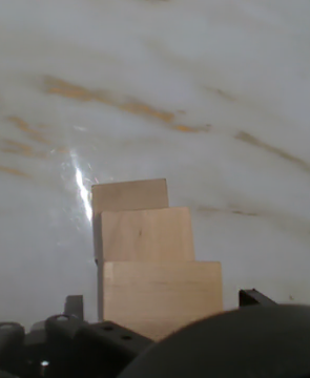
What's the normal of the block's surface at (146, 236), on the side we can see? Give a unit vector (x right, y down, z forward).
(0.12, -0.19, -0.98)
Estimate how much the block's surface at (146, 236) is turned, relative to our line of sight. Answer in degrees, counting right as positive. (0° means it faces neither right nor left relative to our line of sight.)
6
